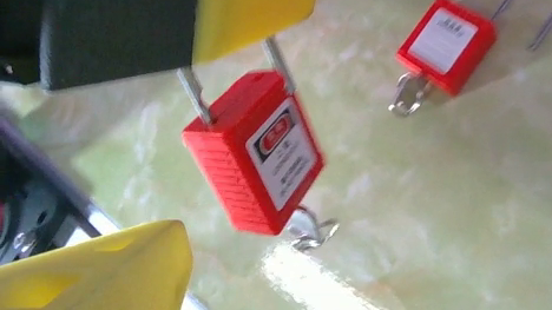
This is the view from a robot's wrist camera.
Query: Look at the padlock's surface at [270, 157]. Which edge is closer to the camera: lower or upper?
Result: Upper.
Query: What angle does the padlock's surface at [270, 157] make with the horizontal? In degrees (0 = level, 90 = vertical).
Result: 76 degrees.
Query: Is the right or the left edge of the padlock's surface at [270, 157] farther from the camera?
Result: Right.
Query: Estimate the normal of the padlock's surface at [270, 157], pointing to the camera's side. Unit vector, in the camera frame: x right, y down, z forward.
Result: [0.62, 0.22, -0.75]
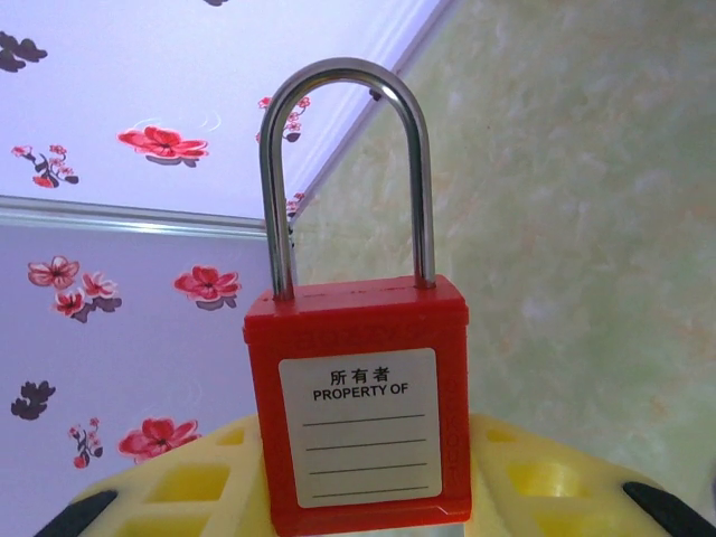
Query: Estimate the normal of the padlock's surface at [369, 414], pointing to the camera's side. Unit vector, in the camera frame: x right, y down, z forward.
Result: [0.00, 0.18, -0.98]
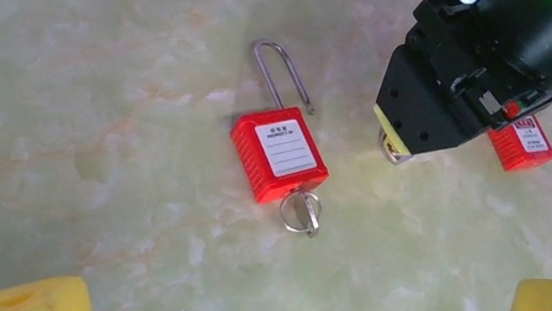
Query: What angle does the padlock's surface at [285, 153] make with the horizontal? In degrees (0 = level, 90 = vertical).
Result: 1 degree.
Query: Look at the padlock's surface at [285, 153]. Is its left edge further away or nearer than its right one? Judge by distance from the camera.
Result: Nearer.
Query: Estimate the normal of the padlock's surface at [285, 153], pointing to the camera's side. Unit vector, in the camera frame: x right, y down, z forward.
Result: [0.37, -0.43, -0.82]
